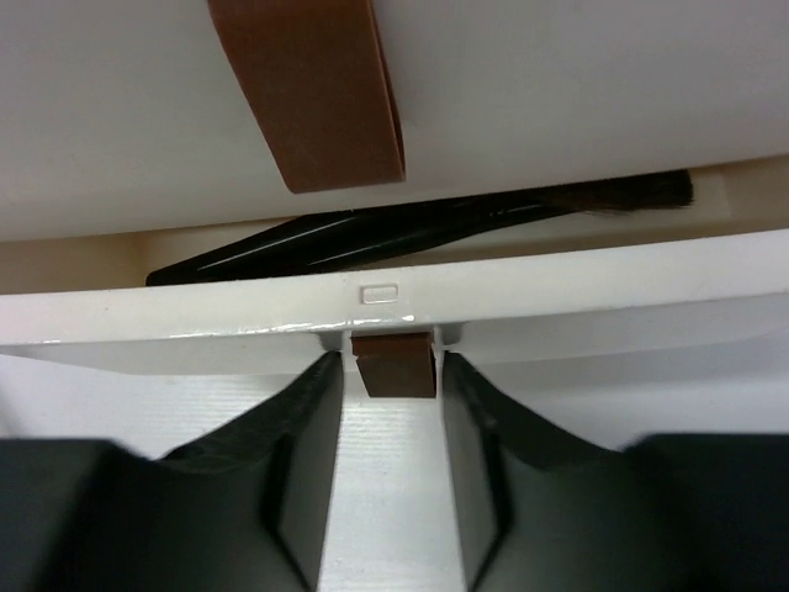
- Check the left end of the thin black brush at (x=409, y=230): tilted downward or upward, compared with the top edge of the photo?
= down
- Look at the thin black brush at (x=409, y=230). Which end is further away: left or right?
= left
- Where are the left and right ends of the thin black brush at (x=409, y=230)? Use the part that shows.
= (x=145, y=279) and (x=691, y=179)
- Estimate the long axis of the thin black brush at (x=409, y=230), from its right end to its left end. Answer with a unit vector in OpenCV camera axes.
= (-0.97, 0.16, 0.16)
